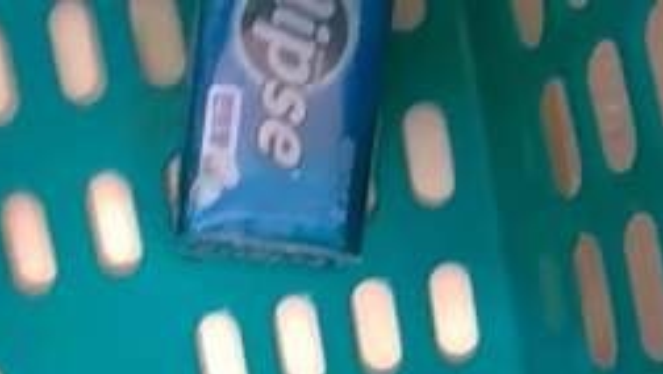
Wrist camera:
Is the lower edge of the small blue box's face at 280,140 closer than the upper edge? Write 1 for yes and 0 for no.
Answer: 1
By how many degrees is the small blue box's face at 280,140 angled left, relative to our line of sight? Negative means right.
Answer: -6
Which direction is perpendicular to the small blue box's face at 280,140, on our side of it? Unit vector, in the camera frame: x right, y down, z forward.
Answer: (0.14, -0.24, -0.96)
